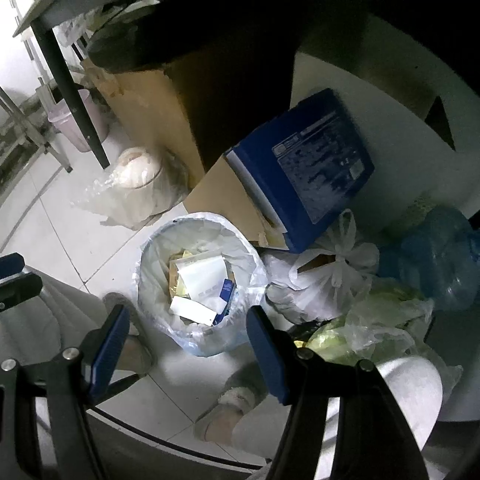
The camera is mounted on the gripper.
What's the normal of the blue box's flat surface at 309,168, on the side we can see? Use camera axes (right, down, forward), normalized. (0.38, 0.11, -0.92)
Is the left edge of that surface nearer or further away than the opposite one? Nearer.
